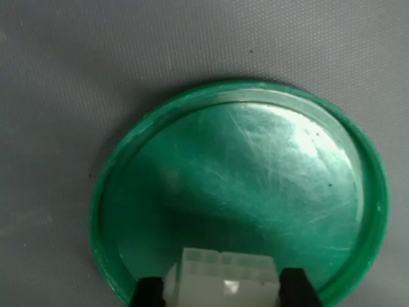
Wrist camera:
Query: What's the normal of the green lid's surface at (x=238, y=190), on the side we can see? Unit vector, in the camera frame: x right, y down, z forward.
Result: (0.04, 0.36, -0.93)
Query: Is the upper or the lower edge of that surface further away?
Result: Lower.
